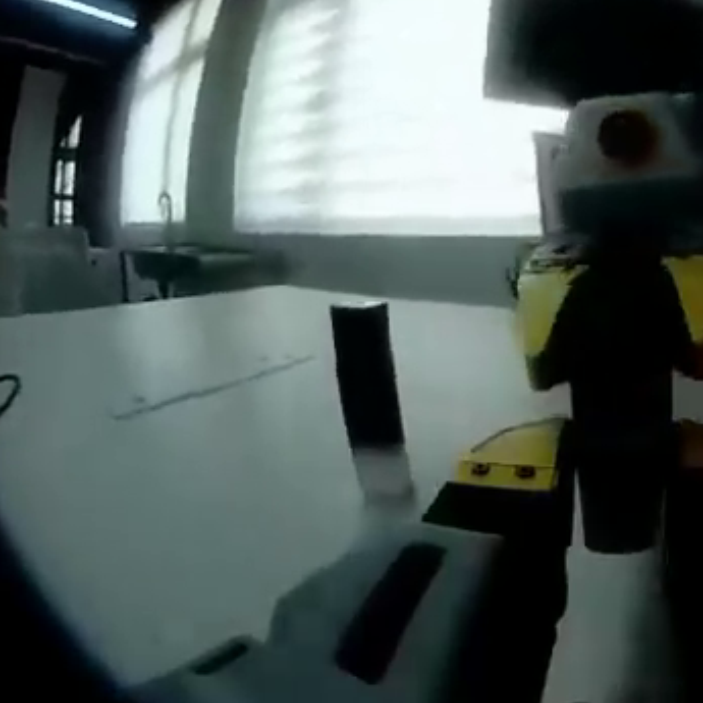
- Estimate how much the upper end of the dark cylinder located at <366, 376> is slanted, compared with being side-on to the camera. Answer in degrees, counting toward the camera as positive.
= 18
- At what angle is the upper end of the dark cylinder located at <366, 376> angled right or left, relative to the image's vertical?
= 8° left
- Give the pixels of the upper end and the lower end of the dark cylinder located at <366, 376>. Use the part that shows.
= <358, 303> and <379, 449>
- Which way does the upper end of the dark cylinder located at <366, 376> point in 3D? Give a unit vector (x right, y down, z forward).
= (-0.10, -0.96, -0.25)
